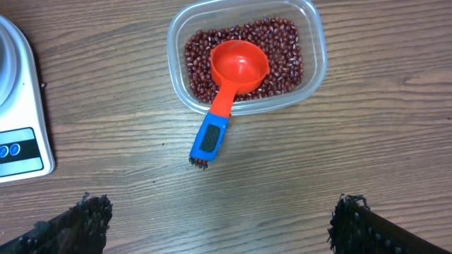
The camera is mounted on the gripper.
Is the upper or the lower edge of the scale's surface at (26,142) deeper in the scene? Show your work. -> Normal (right, down, forward): (0.05, 0.11, -0.99)
Result: The lower edge
